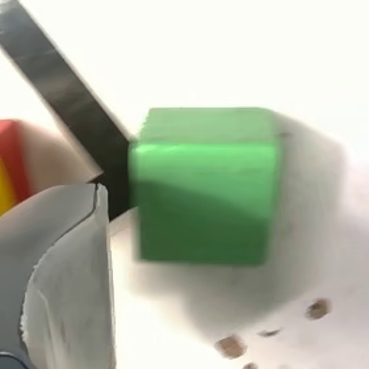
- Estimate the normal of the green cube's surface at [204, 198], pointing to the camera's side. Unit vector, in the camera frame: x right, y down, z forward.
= (-0.08, 0.40, -0.91)
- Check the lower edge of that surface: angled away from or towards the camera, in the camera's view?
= Away from the camera
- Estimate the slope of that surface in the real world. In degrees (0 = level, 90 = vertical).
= 2°
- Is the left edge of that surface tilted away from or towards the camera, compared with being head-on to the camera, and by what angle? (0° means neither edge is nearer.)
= Away from the camera by 3°
